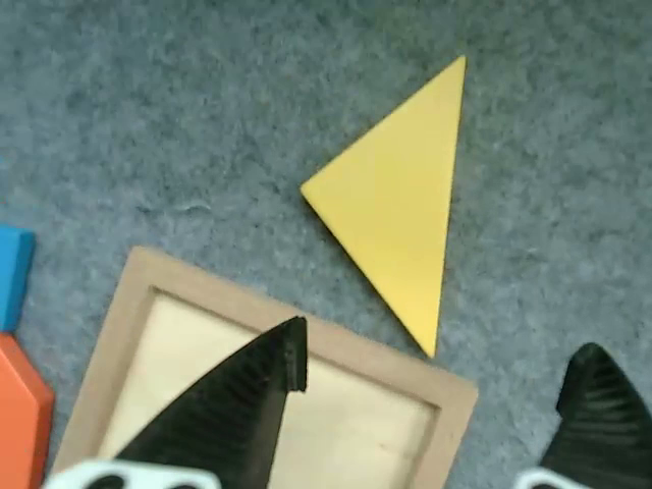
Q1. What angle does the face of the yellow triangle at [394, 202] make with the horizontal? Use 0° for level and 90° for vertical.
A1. 2 degrees.

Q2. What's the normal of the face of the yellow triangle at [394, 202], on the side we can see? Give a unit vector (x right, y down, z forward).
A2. x=-0.05, y=0.00, z=-1.00

